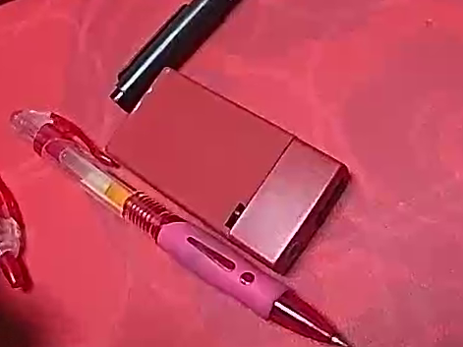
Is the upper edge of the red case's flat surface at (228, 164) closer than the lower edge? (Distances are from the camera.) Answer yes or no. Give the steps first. Normal (right, down, forward): (-0.32, -0.35, -0.88)
Result: No.
